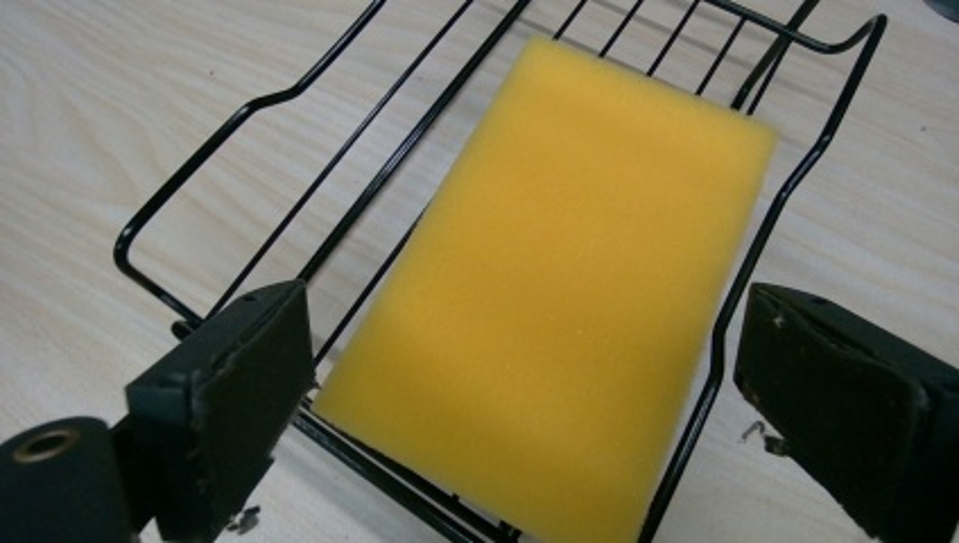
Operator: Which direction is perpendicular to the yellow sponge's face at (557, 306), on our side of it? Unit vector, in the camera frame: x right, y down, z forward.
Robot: (-0.02, -0.32, -0.95)
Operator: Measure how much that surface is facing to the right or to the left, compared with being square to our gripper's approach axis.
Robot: left by 2 degrees
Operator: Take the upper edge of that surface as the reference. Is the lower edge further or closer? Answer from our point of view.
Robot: closer
